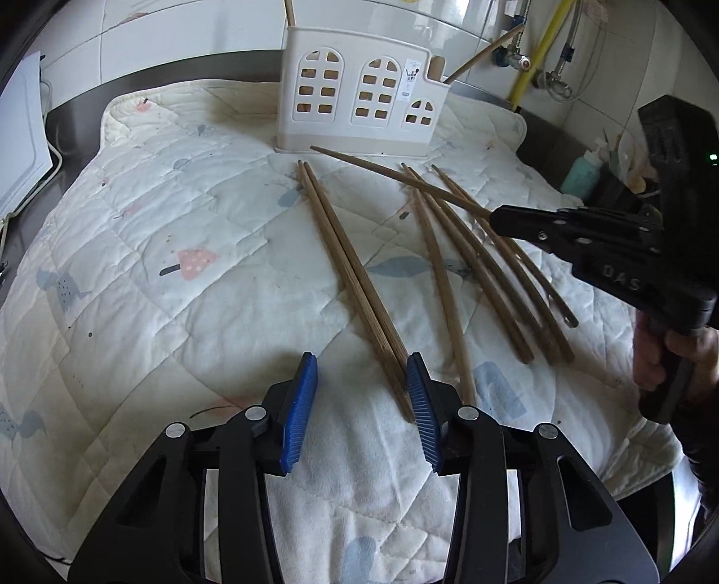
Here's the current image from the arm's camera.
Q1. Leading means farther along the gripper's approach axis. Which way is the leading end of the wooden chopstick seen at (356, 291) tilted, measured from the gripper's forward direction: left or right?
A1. Left.

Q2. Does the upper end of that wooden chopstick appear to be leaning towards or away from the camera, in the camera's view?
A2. Away from the camera.

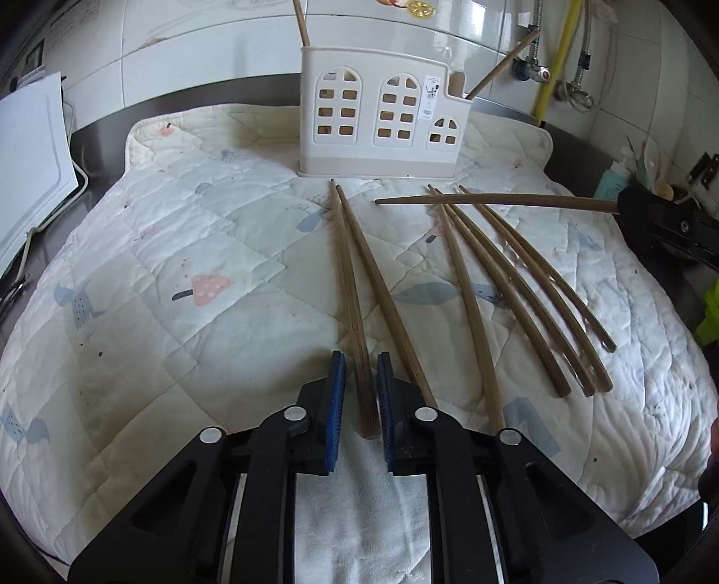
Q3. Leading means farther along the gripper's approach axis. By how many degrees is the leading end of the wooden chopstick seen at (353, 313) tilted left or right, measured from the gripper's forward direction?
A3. Left by 9 degrees.

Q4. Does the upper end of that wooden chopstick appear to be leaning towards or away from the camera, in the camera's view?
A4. Away from the camera.

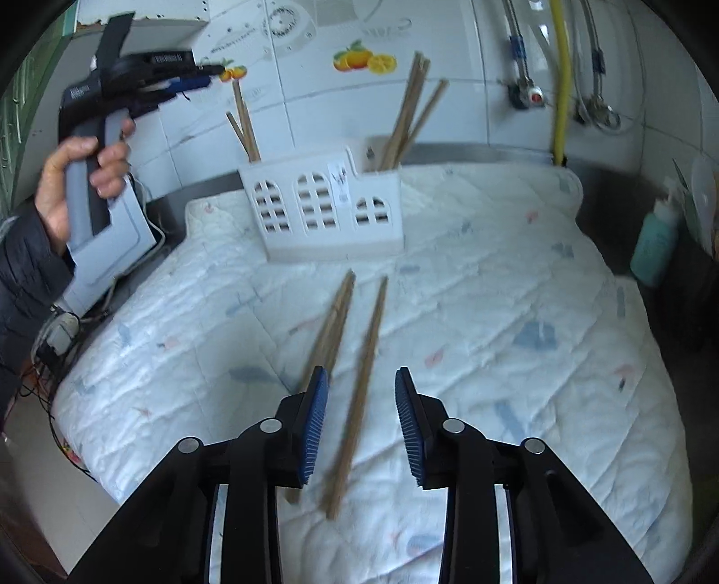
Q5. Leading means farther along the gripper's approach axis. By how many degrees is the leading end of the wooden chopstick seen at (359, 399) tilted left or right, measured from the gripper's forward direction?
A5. Right by 12 degrees.

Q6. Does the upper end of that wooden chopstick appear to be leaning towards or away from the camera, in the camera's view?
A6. Away from the camera.

